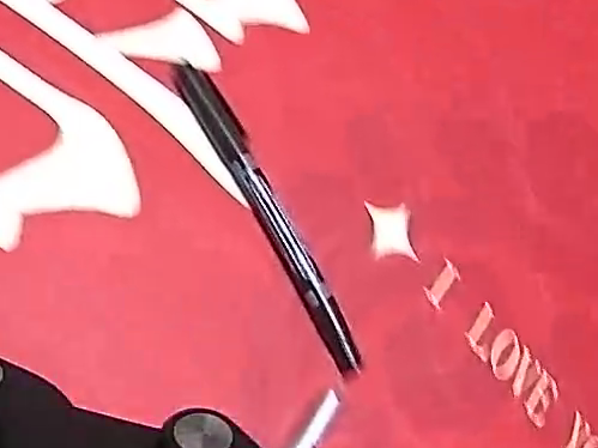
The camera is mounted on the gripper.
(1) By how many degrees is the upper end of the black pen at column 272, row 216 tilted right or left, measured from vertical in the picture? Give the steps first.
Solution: Ends: upper column 179, row 63; lower column 353, row 374
Result: Left by 29°.
